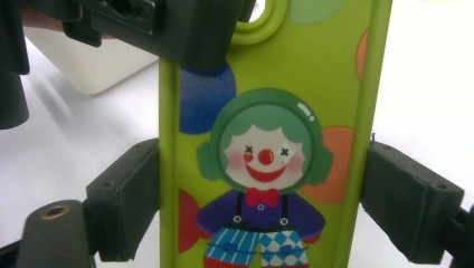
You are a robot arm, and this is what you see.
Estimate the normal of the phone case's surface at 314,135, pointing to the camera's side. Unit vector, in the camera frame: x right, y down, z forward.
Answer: (-0.03, 0.18, -0.98)
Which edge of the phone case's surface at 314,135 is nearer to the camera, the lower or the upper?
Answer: The upper edge
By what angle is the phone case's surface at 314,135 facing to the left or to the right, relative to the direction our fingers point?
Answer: 2 degrees to the left
